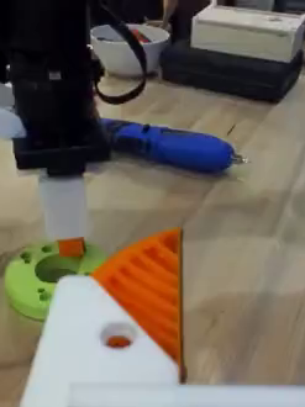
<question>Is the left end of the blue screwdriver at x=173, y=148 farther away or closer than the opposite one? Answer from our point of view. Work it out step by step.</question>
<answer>Ends: left x=99, y=132; right x=245, y=163
Axis, right to left (right, down, forward): x=-0.91, y=-0.23, z=0.35
Result: Farther away</answer>
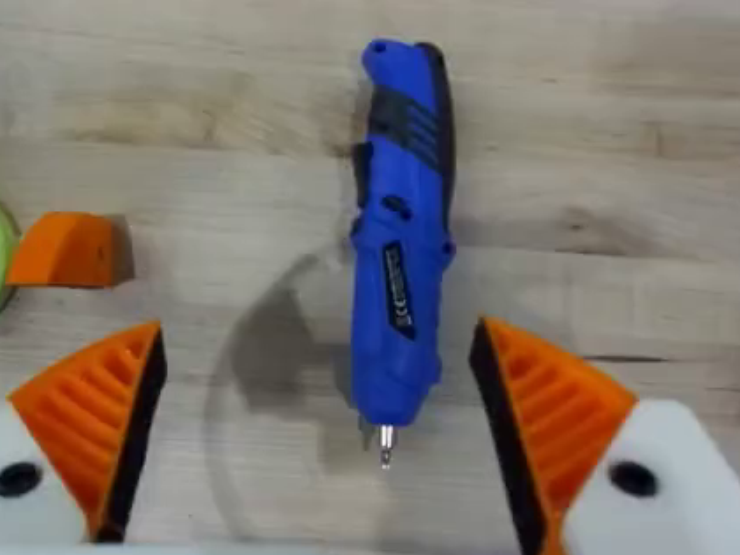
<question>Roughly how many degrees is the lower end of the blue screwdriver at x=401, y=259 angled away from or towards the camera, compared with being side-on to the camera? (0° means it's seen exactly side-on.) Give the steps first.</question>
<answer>Ends: lower x=386, y=467; upper x=416, y=39
Axis, upper to lower (right, down, forward): x=-0.07, y=0.99, z=-0.08
Result: Towards by 7°</answer>
